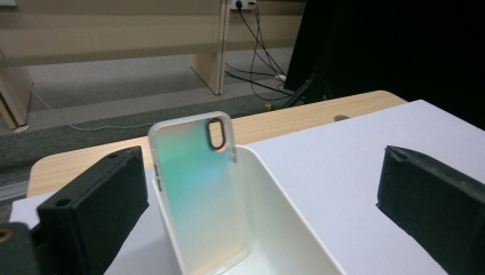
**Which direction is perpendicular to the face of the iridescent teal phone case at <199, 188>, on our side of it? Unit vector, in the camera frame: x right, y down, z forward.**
[0.57, 0.25, -0.78]

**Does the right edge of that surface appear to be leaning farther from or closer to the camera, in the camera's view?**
Farther from the camera

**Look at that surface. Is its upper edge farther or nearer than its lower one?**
Nearer

